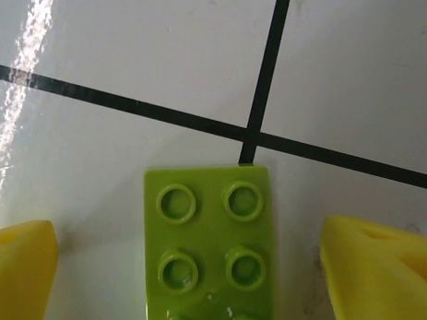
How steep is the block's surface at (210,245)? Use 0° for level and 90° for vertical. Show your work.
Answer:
Normal (right, down, forward): x=0.13, y=0.01, z=-0.99
Up: x=0.14, y=0.07, z=-0.99
Result: 3°
